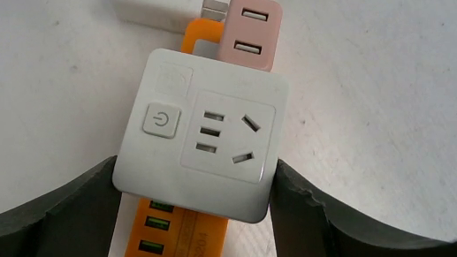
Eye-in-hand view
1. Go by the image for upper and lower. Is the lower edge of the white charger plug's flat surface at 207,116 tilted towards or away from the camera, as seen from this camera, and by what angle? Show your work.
Normal (right, down, forward): [0.08, -0.20, -0.98]
Result: 14 degrees towards
